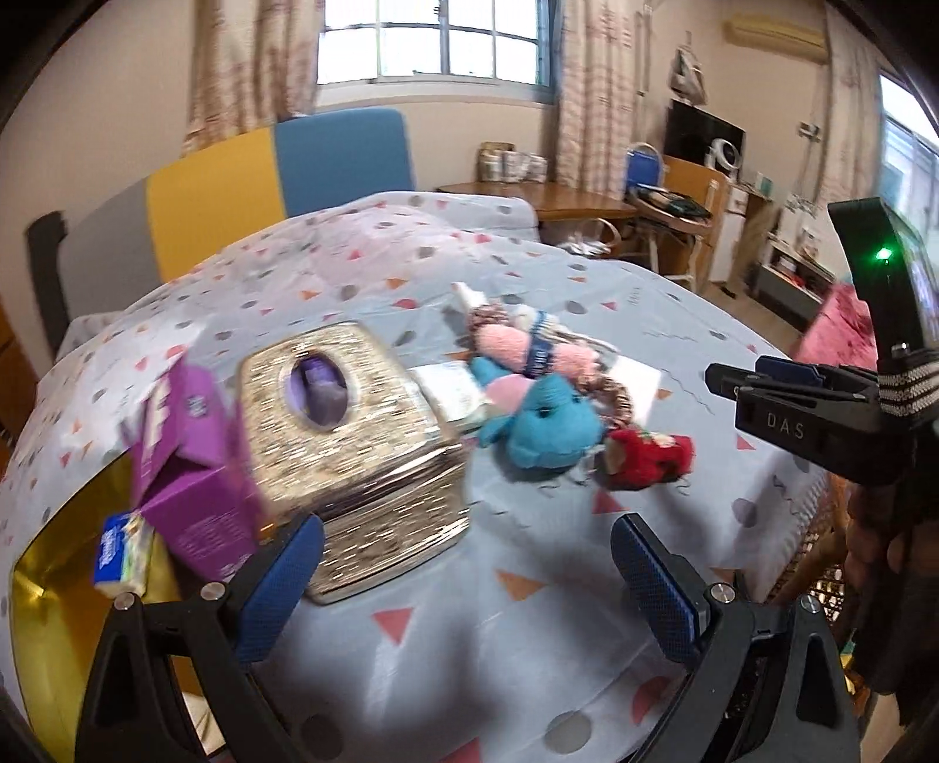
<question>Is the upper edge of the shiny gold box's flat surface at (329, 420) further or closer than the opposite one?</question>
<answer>further</answer>
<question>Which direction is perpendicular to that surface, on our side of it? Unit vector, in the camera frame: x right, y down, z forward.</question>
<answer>x=0.03, y=-0.77, z=-0.63</answer>
